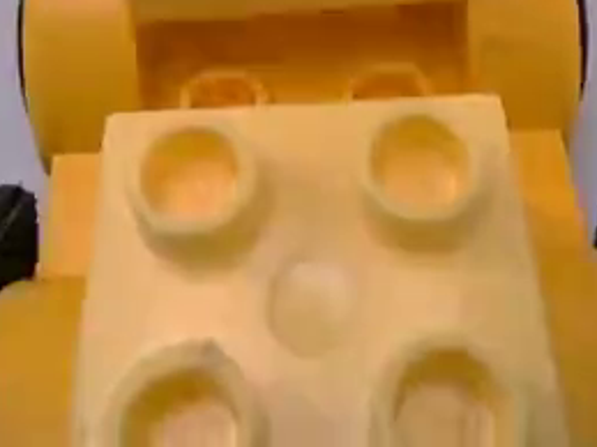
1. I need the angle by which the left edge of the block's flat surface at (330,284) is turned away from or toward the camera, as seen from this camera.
Away by 2 degrees.
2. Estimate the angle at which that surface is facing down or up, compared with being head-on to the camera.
Up by 20 degrees.
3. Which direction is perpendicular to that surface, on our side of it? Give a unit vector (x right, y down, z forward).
[-0.07, -0.39, -0.92]
